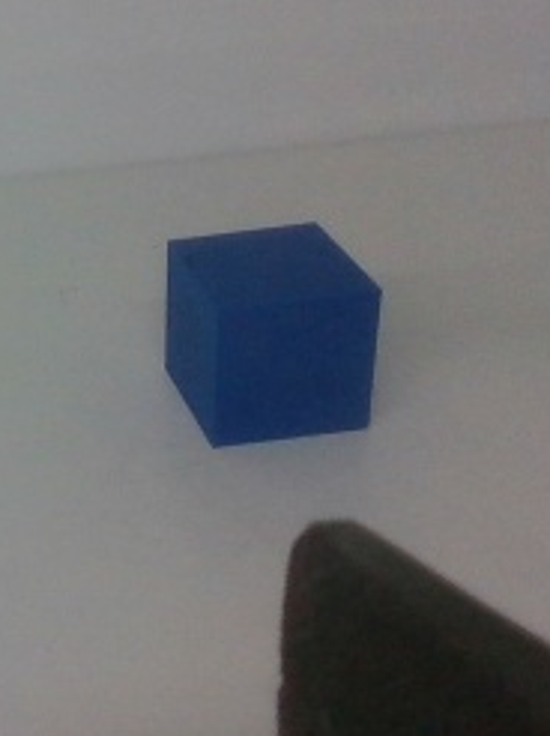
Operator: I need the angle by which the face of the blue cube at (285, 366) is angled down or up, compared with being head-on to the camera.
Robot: 33° down
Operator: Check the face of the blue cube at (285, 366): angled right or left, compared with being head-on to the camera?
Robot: Right
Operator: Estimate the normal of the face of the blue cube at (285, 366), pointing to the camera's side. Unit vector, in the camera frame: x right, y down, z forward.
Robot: (0.34, 0.51, -0.79)
